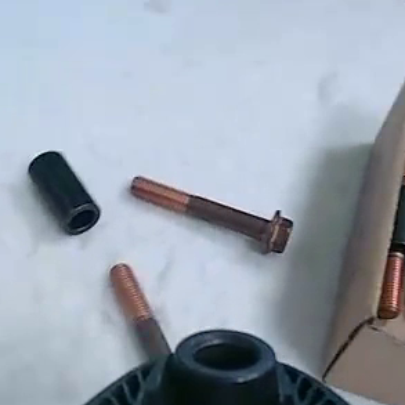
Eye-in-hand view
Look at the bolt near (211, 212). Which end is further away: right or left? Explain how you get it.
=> Ends: right (288, 238); left (131, 184)
Axis, left to right (right, down, forward): [0.92, 0.31, -0.23]
Result: Left.
